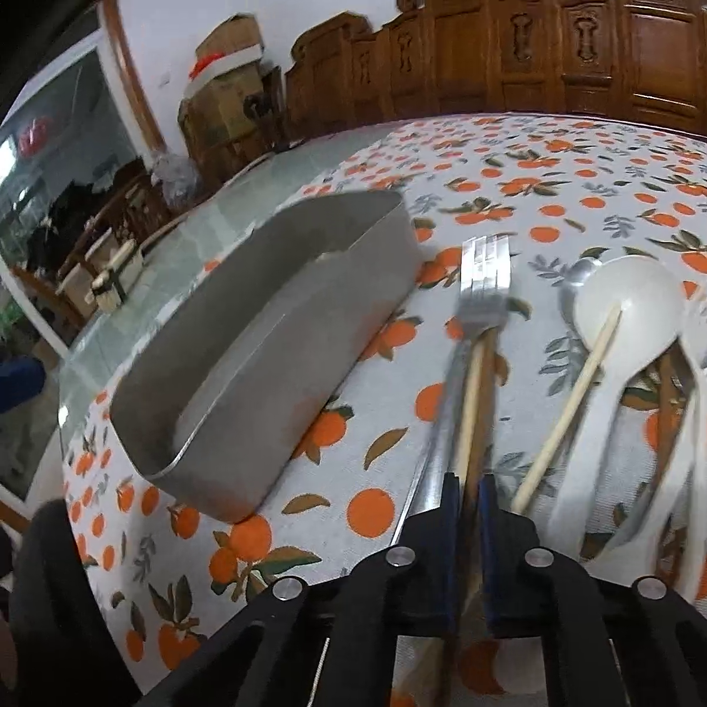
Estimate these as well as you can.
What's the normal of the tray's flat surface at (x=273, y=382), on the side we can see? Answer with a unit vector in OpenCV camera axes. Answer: x=0.73, y=0.21, z=-0.65
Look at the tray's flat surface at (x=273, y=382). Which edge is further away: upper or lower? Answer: Lower.
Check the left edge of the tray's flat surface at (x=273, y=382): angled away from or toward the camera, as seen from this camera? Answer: Toward.
